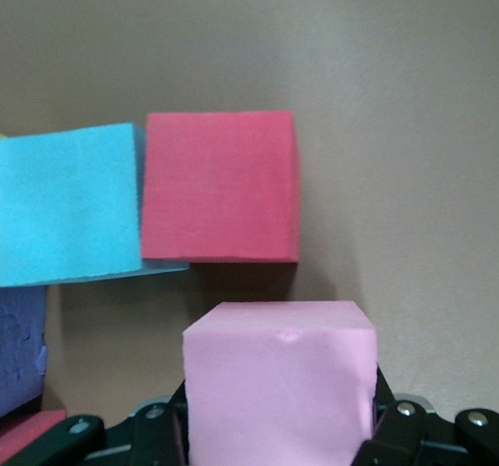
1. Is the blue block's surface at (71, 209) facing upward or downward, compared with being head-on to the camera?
Up
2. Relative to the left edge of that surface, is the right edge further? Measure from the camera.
Nope
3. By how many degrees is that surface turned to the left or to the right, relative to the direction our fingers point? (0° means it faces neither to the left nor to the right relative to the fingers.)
Left by 1°
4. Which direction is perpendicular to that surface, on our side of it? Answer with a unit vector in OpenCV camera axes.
(-0.18, -0.11, -0.98)
